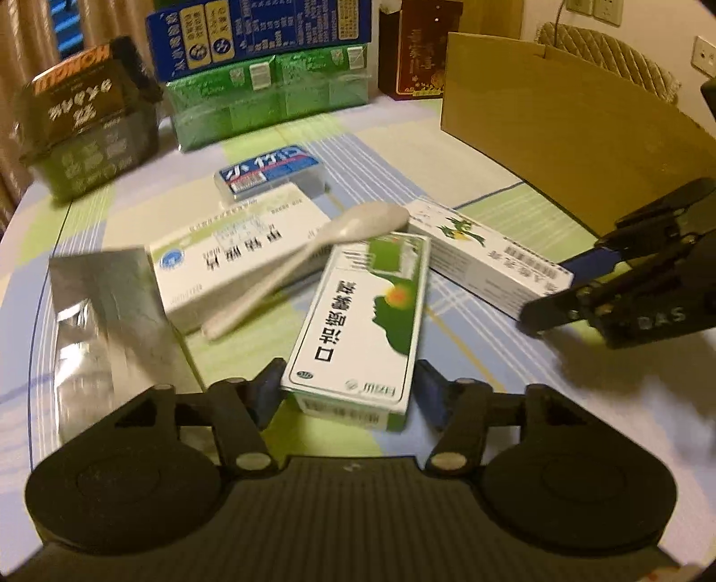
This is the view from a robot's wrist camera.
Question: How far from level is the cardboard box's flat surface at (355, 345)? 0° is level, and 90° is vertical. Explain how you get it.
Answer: Normal (right, down, forward): (0.01, -0.67, -0.75)
Up: (0.00, -0.64, -0.77)
Result: 2 degrees

